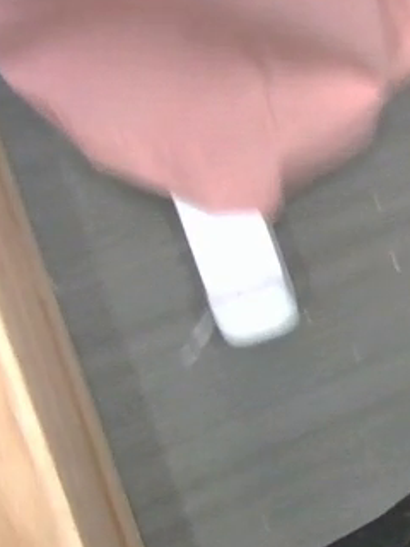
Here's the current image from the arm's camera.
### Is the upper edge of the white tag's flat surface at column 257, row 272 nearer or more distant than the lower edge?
more distant

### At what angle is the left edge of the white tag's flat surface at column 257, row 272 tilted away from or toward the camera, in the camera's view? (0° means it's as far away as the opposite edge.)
11 degrees away

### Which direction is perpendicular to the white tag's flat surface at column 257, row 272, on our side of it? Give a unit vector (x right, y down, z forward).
x=-0.23, y=-0.40, z=-0.89

